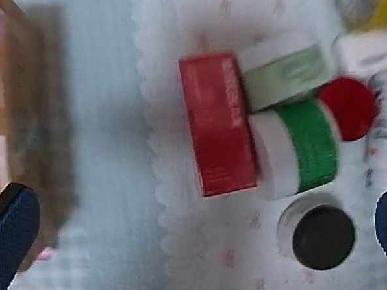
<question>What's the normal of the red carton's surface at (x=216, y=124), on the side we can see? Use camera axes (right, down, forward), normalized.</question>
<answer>[-0.02, 0.07, -1.00]</answer>
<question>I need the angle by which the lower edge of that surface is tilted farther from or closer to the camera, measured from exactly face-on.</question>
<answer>1 degree farther.</answer>
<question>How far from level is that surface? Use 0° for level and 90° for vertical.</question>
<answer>9 degrees.</answer>
